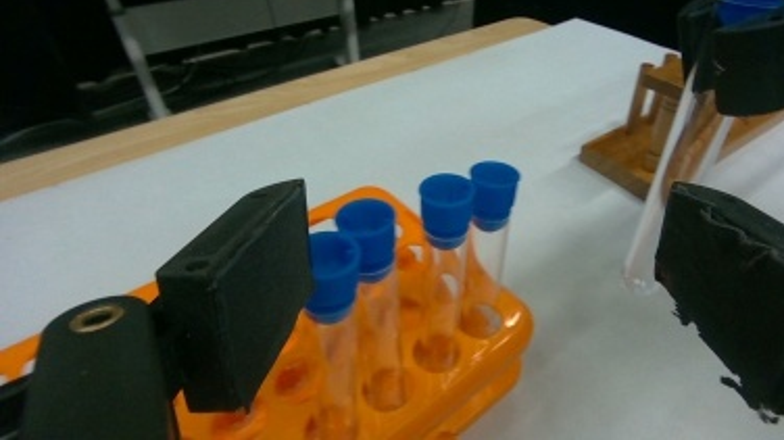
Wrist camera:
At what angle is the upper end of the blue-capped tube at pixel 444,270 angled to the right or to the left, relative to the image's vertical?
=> Right by 4 degrees.
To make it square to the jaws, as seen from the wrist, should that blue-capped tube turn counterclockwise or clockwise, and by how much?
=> Turn it CCW by 3 degrees.
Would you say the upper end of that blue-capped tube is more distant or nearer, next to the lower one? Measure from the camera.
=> Nearer.
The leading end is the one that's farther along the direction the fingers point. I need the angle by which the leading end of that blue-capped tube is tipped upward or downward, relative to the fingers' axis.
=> Down by 69 degrees.
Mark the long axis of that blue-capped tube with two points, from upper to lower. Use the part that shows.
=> 451,174 and 437,372
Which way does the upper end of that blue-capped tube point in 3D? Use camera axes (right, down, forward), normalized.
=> x=-0.03, y=-0.73, z=-0.68
